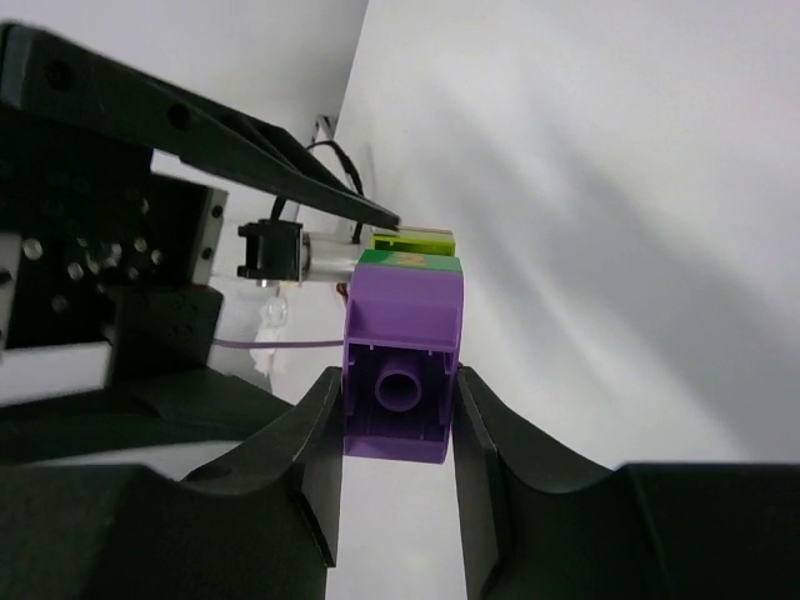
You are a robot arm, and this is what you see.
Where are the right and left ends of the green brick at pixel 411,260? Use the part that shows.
462,265 and 360,255
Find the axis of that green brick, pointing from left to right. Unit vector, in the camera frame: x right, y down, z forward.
(0.98, 0.11, -0.19)
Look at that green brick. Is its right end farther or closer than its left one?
closer
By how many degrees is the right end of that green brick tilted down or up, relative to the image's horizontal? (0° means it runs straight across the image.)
6° down
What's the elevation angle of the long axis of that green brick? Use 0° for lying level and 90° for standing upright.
52°
